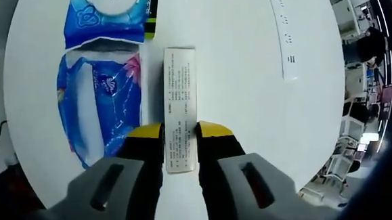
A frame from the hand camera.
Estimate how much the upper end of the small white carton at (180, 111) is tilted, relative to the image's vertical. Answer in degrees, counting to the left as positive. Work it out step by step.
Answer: Ends: upper (179, 48); lower (181, 173)
Result: 1
